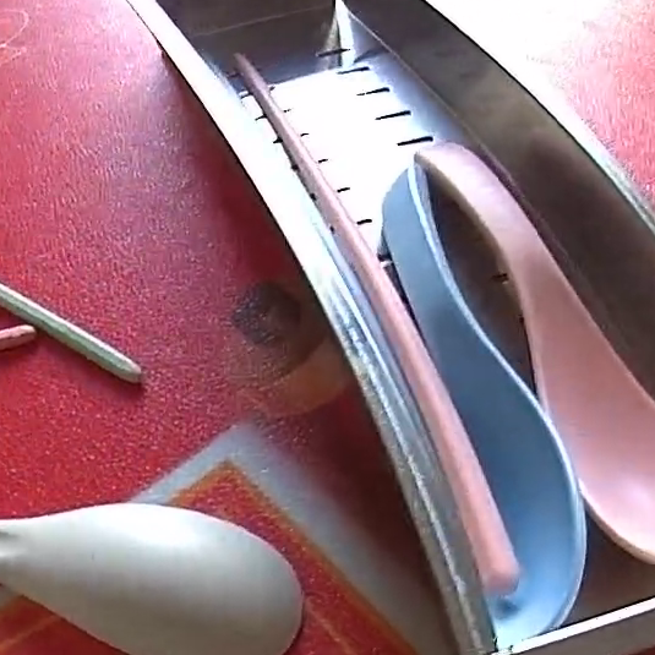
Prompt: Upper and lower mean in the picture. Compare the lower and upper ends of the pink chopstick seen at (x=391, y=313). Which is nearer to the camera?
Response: The lower end.

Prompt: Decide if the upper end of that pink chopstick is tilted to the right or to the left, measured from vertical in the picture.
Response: To the left.

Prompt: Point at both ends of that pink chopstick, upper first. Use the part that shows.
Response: (x=232, y=58) and (x=508, y=592)

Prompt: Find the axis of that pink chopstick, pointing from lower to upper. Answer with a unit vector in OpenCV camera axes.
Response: x=-0.29, y=-0.70, z=0.65

